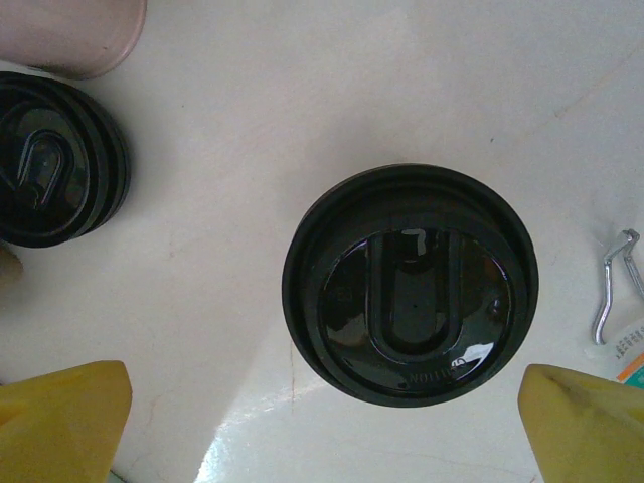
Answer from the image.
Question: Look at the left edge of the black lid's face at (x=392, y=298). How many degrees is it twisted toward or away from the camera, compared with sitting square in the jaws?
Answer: away by 4 deg

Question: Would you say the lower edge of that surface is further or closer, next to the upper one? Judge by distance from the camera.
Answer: further

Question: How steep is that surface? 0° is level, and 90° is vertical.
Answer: 3 deg

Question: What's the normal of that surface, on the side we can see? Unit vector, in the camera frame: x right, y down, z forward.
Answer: (-0.08, 0.30, -0.95)

